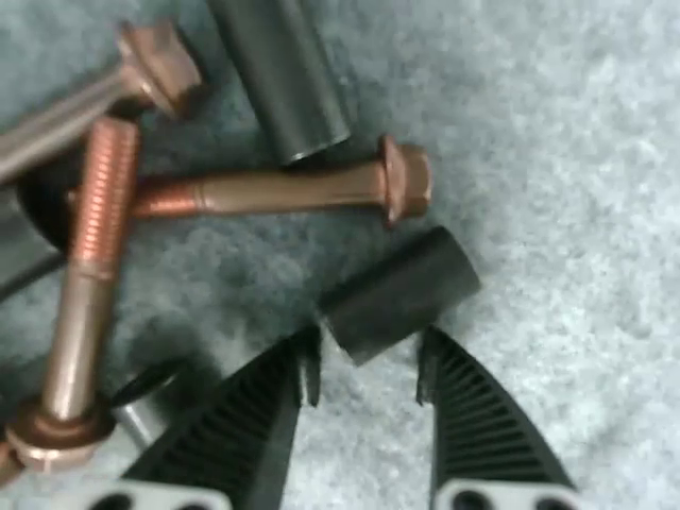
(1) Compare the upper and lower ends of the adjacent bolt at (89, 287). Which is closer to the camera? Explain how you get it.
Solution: Ends: lower (55, 471); upper (121, 120)
Axis, upper to lower (right, down, forward): x=-0.30, y=0.93, z=0.24
Result: the upper end
